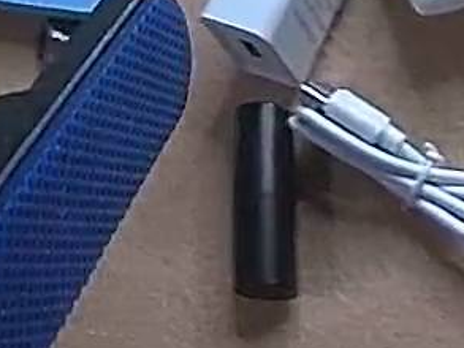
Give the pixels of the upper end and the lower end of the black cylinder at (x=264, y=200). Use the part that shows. (x=263, y=101) and (x=267, y=299)
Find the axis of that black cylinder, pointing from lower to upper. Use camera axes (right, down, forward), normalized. [0.03, -0.96, 0.28]
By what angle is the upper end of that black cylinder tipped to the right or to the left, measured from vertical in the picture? 1° to the left
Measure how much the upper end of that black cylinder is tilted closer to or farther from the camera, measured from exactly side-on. 15° farther from the camera
